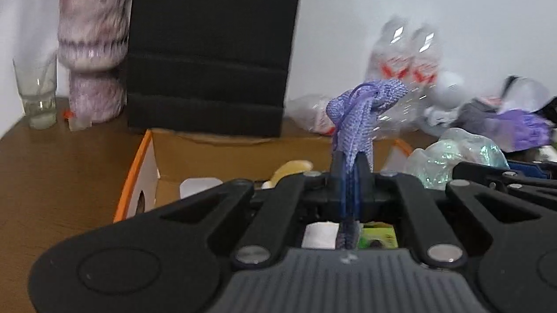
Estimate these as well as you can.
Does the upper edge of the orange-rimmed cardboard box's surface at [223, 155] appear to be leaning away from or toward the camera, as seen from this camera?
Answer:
toward
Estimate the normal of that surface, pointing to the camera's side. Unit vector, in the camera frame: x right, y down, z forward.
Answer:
x=0.16, y=0.54, z=-0.83
